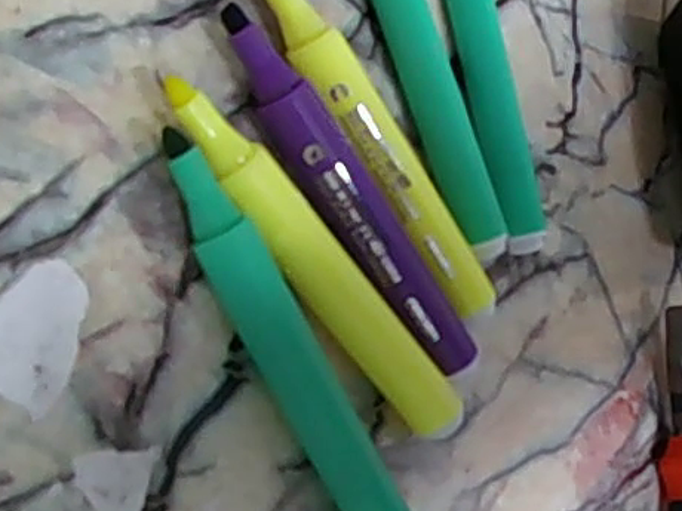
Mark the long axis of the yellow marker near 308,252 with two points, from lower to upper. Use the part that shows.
449,432 and 171,73
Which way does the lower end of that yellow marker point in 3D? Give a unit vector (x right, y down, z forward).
[0.55, 0.72, 0.43]
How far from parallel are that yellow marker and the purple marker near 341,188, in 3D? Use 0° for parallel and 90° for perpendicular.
6°
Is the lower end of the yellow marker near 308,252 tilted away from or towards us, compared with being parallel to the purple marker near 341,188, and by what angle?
Away from us by 5°
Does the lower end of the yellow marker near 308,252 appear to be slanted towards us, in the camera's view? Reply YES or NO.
NO
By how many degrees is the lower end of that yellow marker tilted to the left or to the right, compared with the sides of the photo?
To the right by 38°
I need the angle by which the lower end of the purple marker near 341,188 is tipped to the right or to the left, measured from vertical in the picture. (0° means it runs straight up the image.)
To the right by 34°
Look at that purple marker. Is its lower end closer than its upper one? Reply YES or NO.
NO
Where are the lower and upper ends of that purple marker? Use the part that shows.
463,371 and 222,9
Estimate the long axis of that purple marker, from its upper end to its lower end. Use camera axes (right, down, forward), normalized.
[0.54, 0.77, 0.35]
